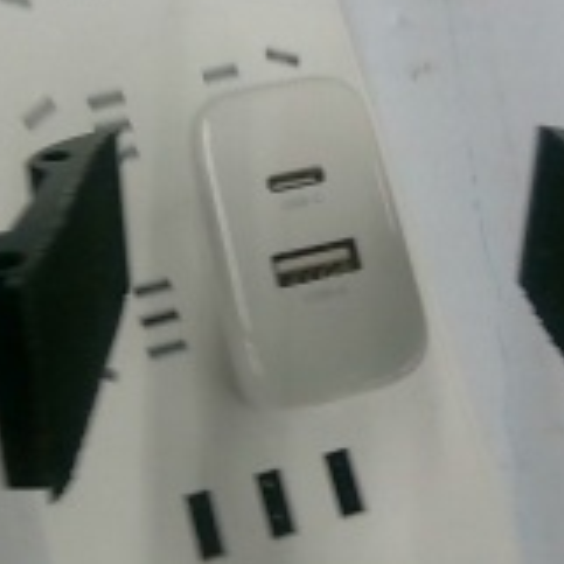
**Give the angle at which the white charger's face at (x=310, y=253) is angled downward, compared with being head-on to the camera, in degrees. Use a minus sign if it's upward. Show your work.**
Normal (right, down, forward): x=0.09, y=-0.17, z=-0.98
Result: -12

